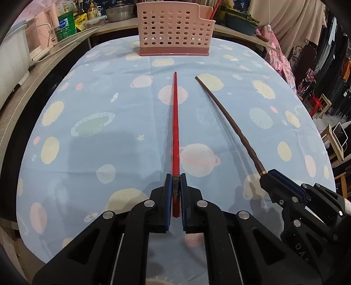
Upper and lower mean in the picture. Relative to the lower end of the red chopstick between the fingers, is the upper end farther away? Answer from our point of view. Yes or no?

yes

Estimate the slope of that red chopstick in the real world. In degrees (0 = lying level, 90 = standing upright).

5 deg

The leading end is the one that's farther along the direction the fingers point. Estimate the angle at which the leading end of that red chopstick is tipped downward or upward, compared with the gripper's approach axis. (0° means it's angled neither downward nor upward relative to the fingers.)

40 deg upward

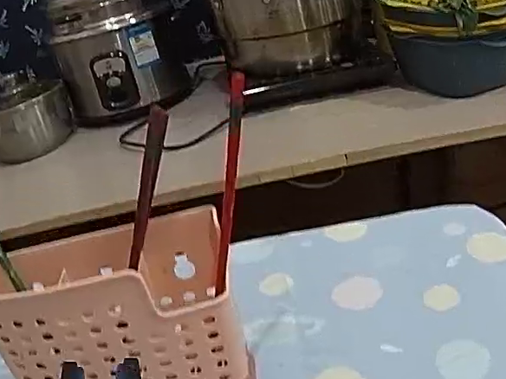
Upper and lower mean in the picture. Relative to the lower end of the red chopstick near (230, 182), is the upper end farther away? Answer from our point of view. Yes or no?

no

